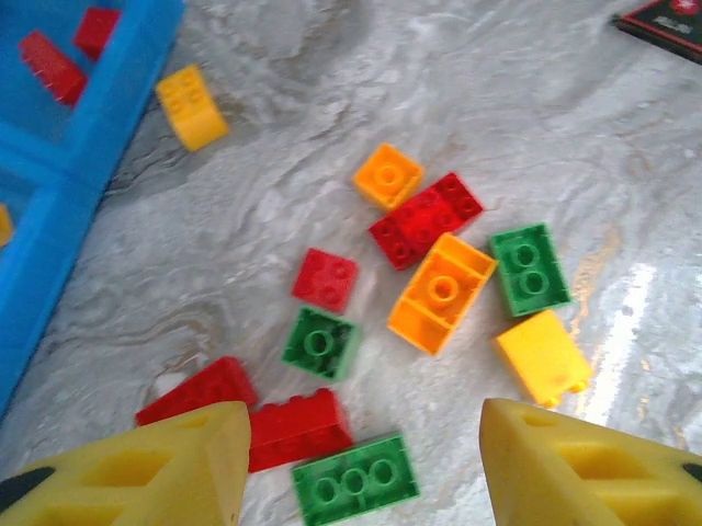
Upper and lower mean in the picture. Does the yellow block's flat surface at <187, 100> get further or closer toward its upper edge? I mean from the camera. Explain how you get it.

Normal (right, down, forward): (-0.17, -0.24, -0.96)
Result: further

